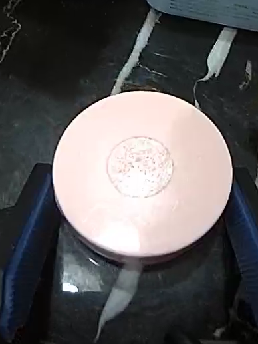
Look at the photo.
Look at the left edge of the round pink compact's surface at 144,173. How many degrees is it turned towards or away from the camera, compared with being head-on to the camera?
2° towards
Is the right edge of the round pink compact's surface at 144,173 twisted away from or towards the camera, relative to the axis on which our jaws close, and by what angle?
0°
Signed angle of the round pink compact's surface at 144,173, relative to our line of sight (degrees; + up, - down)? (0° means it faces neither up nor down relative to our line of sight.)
20
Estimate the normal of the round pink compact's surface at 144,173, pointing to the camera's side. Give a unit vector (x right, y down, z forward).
[0.00, -0.34, -0.94]
